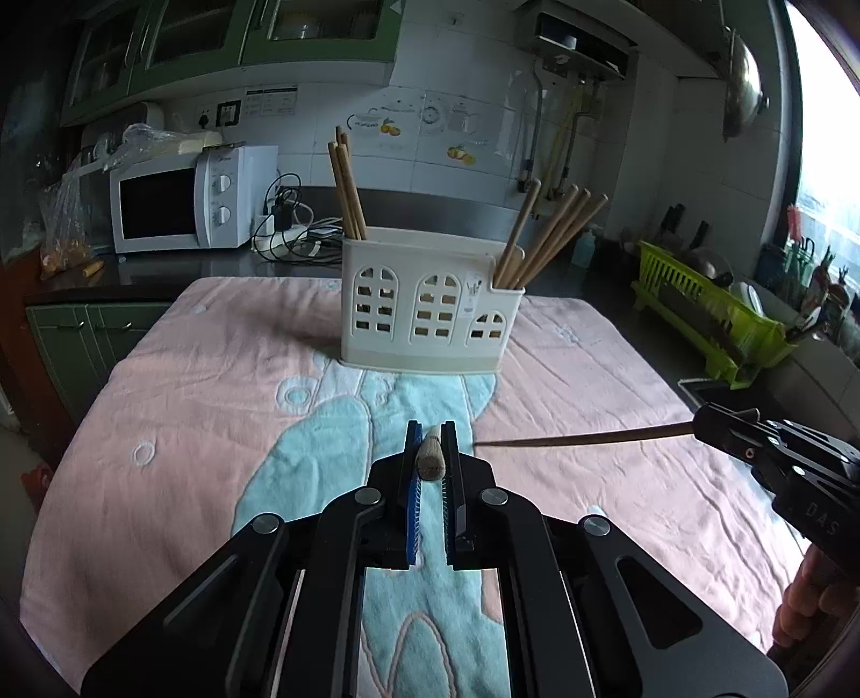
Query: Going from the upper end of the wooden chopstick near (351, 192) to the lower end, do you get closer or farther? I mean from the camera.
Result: Farther.
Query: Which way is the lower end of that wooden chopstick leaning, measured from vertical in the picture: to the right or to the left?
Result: Right.
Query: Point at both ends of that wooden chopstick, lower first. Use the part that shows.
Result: (363, 240) and (340, 144)
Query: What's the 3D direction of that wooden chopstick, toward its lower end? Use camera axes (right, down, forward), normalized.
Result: x=0.08, y=0.59, z=0.80
